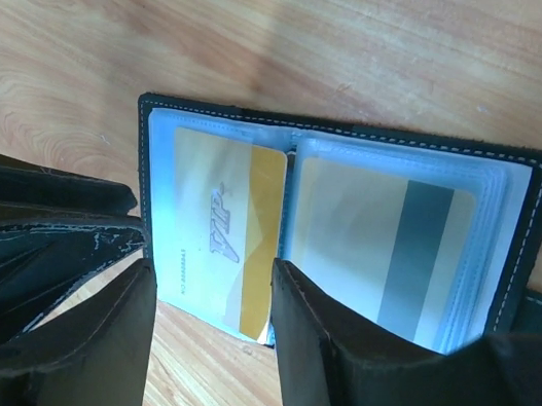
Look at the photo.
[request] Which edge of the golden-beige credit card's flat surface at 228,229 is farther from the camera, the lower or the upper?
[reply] the lower edge
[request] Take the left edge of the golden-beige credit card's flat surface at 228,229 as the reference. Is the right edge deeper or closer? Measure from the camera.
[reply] closer
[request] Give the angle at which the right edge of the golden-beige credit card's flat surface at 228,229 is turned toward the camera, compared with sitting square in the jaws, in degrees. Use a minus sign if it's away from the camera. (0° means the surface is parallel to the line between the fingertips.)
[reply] 37
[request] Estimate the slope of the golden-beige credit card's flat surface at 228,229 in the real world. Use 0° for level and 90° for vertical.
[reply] 1°
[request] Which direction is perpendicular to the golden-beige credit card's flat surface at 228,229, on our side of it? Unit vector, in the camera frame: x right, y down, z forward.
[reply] [-0.50, 0.26, -0.82]
